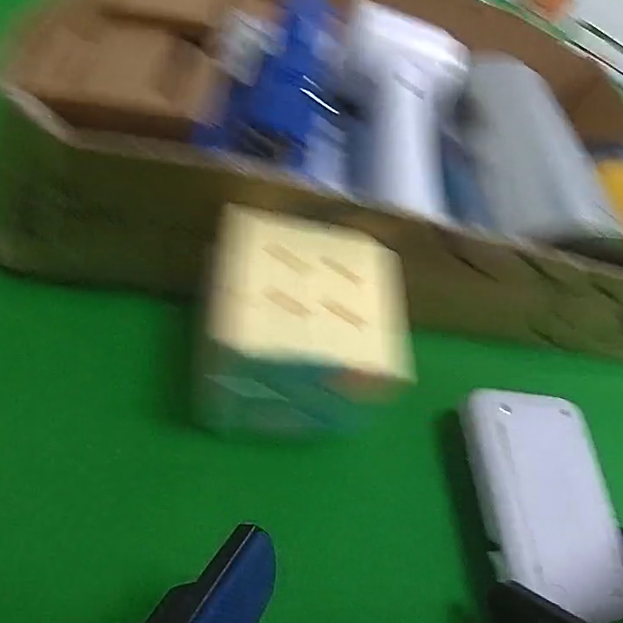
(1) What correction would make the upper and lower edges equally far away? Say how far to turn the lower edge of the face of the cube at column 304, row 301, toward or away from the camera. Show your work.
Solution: Normal (right, down, forward): [0.30, -0.55, -0.78]
Result: Turn it away from the camera by 36°.
